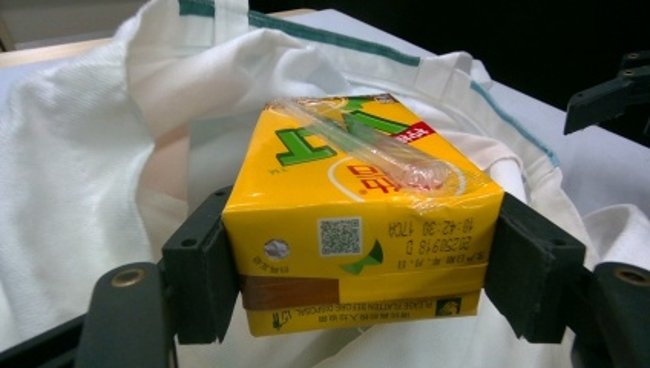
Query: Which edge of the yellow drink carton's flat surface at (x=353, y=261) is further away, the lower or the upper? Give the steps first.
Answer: Normal (right, down, forward): [0.05, 0.37, -0.93]
Result: lower
